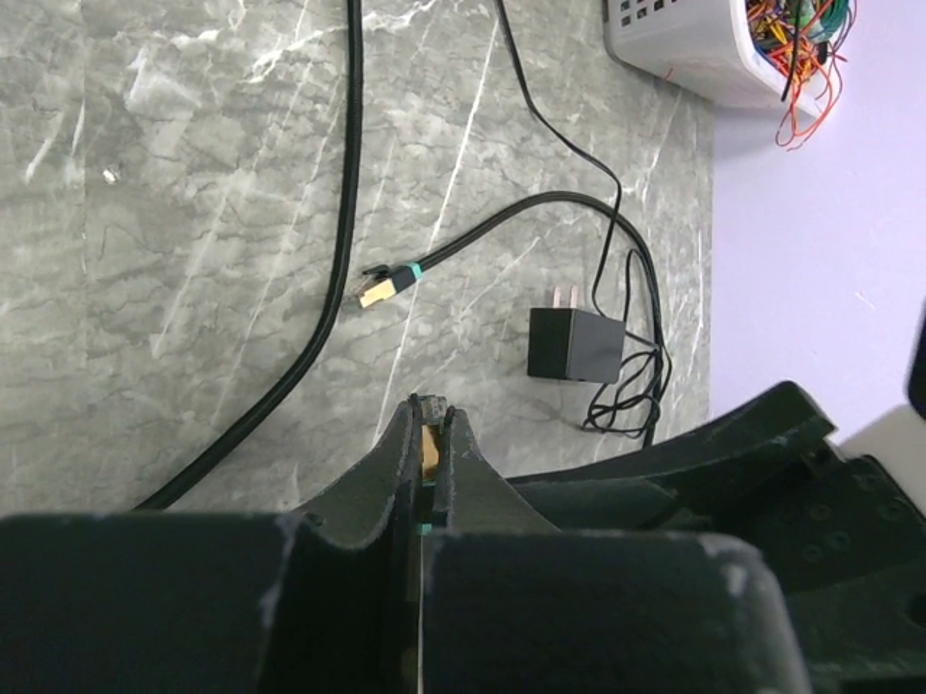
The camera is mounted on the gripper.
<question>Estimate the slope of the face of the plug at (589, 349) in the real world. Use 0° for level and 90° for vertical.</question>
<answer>3°.</answer>
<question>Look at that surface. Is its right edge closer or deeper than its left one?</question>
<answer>Deeper.</answer>
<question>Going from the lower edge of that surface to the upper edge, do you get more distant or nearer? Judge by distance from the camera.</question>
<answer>Nearer.</answer>
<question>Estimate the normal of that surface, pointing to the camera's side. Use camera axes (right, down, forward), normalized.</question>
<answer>[0.74, 0.08, -0.67]</answer>
